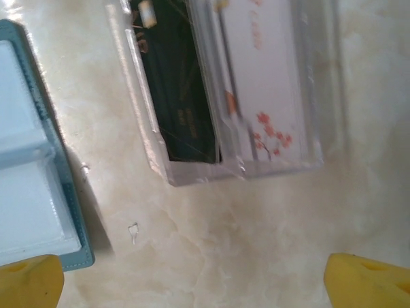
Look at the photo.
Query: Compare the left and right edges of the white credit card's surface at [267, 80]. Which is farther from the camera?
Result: Left
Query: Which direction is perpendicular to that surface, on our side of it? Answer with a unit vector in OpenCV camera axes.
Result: (-0.59, 0.31, -0.75)
